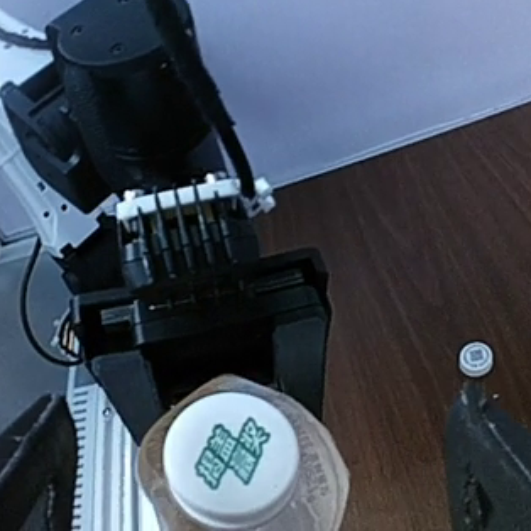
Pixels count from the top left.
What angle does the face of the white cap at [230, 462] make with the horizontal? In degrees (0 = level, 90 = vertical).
24°
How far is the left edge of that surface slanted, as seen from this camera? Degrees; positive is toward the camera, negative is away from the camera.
-3
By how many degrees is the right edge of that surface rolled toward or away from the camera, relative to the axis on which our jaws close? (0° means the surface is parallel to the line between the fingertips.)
0°
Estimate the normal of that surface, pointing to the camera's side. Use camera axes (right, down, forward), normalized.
x=0.01, y=-0.38, z=-0.92
